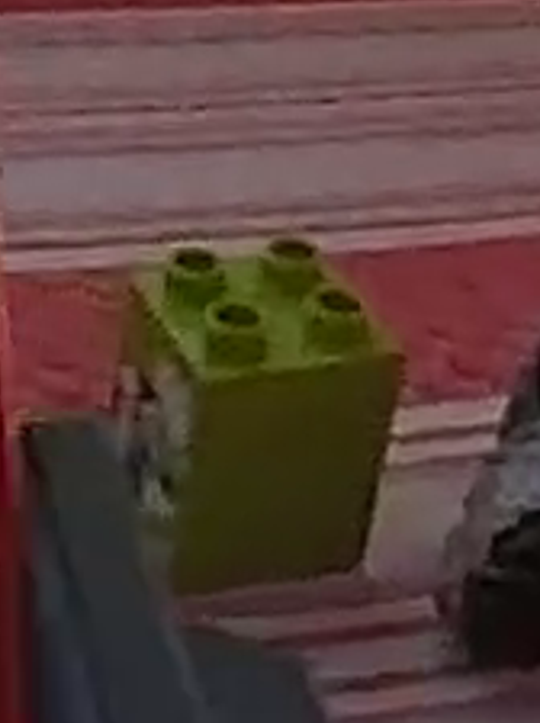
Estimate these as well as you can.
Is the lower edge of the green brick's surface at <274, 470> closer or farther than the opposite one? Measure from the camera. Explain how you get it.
Normal (right, down, forward): x=0.36, y=0.50, z=-0.79
Result: Farther.

